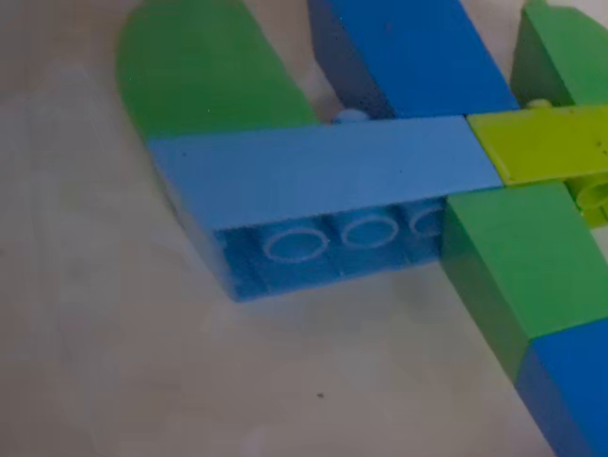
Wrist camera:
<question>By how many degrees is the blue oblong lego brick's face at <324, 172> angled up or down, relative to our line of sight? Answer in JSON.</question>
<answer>{"direction": "up", "degrees": 32}</answer>
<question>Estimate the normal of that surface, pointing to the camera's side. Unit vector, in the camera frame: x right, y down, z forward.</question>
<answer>x=-0.02, y=-0.49, z=-0.87</answer>
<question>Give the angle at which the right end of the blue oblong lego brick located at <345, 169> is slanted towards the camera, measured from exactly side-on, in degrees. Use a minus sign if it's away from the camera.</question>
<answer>-13</answer>
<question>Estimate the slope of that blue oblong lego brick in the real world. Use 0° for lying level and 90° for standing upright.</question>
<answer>0 deg</answer>
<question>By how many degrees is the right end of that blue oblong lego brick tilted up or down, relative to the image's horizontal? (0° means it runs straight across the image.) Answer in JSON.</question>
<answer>{"direction": "up", "degrees": 7}</answer>
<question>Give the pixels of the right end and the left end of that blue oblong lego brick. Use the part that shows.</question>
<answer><488, 151> and <170, 190></answer>
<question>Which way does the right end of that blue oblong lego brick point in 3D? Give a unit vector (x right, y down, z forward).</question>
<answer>x=0.93, y=-0.33, z=0.16</answer>
